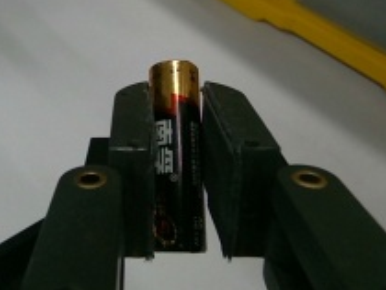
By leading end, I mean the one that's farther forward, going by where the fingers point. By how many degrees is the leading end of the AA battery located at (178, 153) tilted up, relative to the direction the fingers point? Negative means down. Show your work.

Ends: upper (172, 61); lower (184, 252)
Axis, lower to upper (right, down, forward): x=-0.07, y=-0.96, z=0.26
Fingers: x=-0.12, y=-0.43, z=0.89
Result: 49

